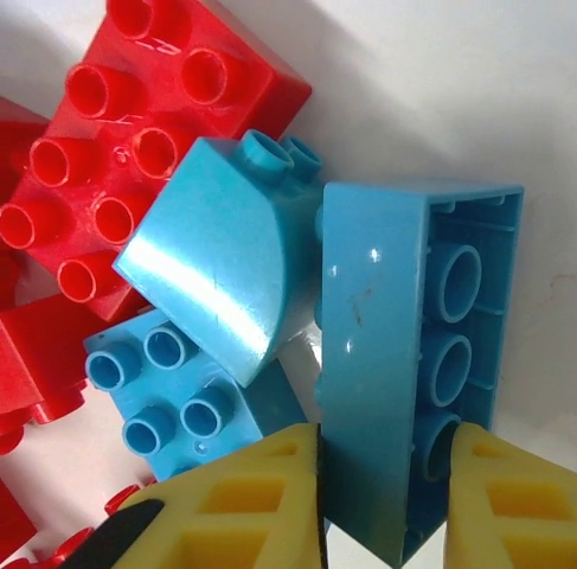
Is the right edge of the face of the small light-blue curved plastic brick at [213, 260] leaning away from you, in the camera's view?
No

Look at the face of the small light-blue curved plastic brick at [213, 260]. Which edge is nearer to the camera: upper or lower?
Upper

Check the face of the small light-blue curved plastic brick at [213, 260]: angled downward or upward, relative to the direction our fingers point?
Up

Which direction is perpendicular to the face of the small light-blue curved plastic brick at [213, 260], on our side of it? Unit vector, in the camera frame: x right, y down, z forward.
(-0.36, 0.23, -0.91)

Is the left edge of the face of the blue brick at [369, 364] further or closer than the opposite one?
Further

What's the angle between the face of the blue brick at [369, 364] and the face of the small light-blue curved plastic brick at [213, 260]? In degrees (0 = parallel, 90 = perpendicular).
16 deg

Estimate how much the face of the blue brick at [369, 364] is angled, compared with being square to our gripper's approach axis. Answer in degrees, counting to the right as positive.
-27

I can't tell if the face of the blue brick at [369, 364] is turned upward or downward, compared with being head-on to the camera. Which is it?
Down

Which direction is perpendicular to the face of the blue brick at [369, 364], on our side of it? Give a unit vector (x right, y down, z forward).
(-0.60, 0.23, -0.77)

